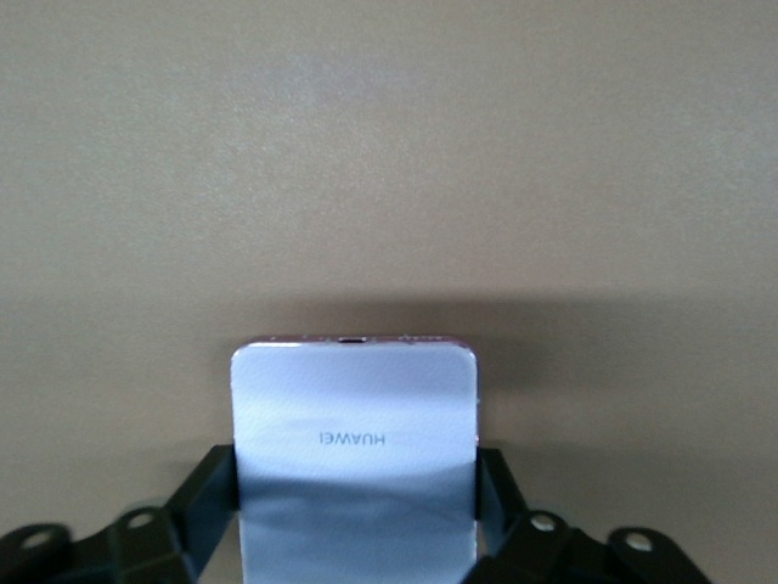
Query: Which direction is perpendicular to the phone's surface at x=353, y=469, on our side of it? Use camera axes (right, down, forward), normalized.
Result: x=-0.03, y=0.07, z=-1.00
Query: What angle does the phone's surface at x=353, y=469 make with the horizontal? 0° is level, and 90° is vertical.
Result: 2°
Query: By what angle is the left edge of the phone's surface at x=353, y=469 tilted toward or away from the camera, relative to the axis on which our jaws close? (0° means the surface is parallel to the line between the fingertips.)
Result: 2° away
